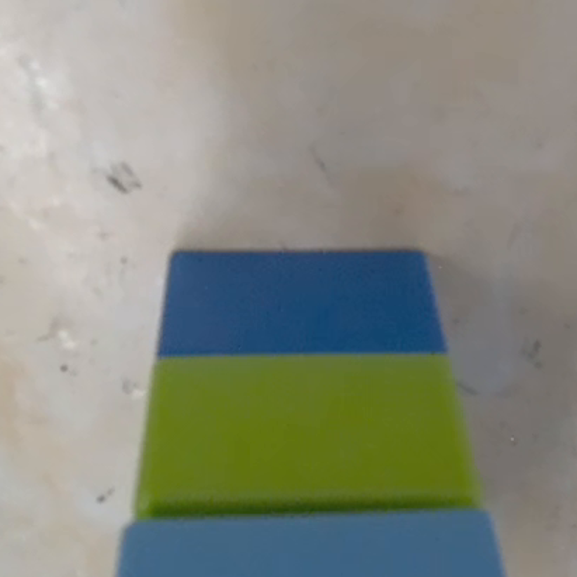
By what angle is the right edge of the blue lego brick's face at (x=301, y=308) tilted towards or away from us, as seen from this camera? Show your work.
Normal (right, down, forward): [-0.01, -0.84, -0.54]
Result: 0°
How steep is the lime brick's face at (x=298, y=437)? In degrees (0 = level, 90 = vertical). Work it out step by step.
Normal (right, down, forward): [-0.02, -0.77, -0.64]
Up: [0.02, 0.59, -0.81]
Result: 86°
